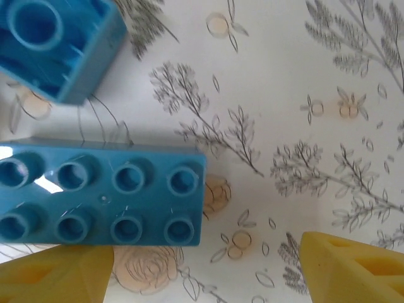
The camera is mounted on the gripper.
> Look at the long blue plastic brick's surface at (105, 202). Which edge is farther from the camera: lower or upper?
the lower edge
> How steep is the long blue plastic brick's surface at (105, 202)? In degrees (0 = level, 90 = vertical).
3°
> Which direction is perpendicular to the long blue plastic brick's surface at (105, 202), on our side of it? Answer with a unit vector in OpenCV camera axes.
(0.13, 0.10, -0.99)
